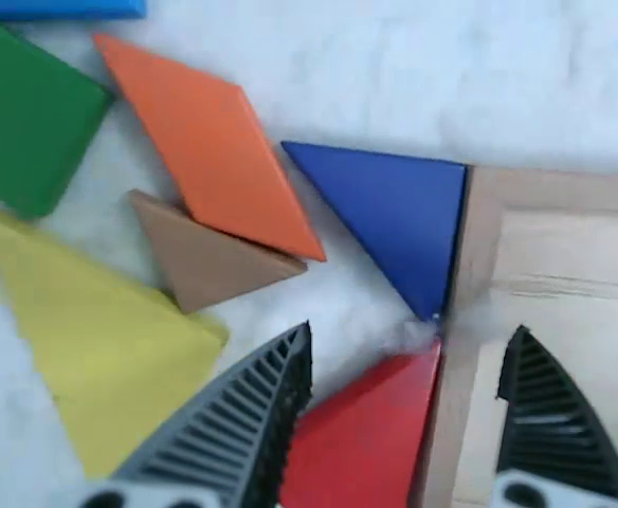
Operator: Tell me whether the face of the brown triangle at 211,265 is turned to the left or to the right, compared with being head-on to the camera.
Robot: to the left
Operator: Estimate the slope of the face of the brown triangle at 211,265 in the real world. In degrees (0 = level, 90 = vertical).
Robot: 11°
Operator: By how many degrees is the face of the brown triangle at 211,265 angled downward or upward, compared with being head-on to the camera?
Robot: 19° downward
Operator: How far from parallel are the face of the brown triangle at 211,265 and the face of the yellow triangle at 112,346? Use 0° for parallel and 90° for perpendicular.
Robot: 9°
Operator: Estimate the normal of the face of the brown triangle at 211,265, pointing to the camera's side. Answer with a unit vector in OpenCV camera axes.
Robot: (-0.16, 0.28, -0.95)
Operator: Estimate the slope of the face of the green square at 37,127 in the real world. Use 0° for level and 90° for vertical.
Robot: 4°
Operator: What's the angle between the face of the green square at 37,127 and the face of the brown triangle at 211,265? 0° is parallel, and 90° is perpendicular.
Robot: 11°
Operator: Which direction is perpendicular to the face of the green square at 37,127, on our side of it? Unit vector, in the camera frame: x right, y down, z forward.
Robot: (0.04, 0.26, -0.96)
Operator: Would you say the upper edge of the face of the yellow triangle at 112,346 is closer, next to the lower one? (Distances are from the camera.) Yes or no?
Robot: yes
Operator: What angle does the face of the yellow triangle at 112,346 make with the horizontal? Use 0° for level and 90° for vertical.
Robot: 3°
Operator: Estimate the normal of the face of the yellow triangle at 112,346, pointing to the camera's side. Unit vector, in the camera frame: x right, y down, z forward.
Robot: (-0.01, 0.25, -0.97)
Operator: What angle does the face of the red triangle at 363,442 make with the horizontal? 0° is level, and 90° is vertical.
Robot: 4°
